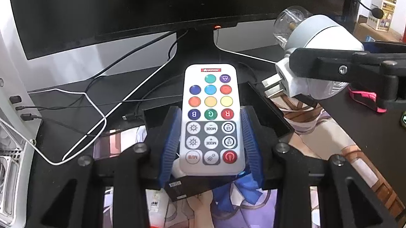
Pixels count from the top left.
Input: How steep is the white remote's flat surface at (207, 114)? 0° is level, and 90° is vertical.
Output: 19°.
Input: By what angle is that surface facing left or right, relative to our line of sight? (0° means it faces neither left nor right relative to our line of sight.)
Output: Left by 2°.
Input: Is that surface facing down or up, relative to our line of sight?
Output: Up.
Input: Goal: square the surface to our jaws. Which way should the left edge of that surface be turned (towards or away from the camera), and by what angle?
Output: Turn it towards the camera by 2°.
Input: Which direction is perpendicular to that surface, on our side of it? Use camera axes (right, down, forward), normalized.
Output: [-0.05, -0.40, -0.92]
